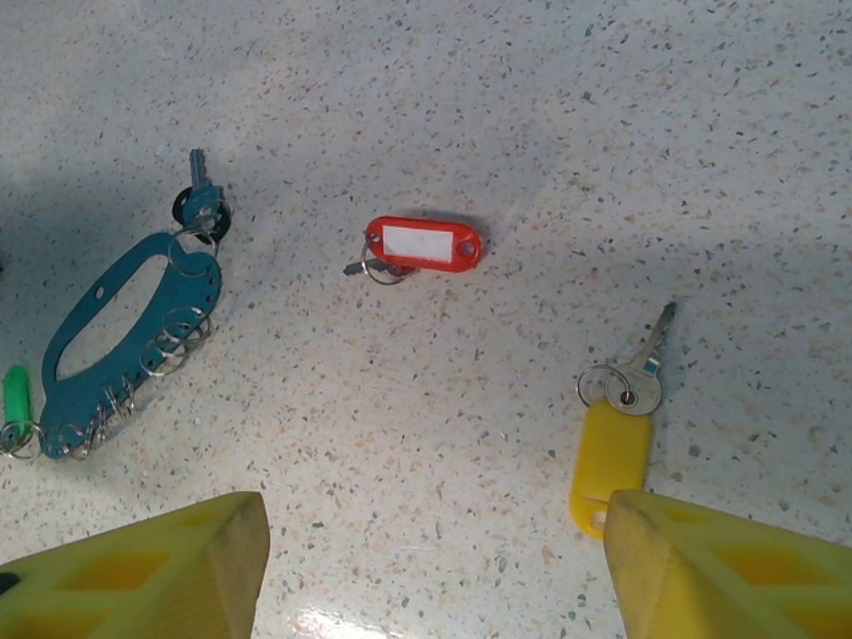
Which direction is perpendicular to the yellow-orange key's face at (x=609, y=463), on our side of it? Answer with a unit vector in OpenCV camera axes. (-0.42, -0.25, -0.87)
